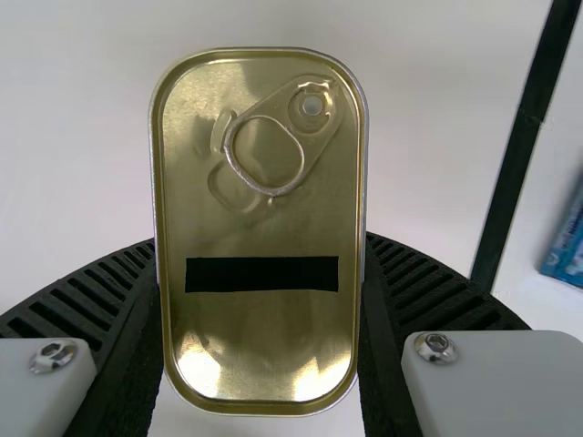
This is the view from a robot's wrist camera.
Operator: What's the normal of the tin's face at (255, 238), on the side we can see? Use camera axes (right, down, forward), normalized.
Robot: (-0.04, 0.10, -0.99)
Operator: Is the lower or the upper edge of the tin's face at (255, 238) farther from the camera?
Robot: the lower edge
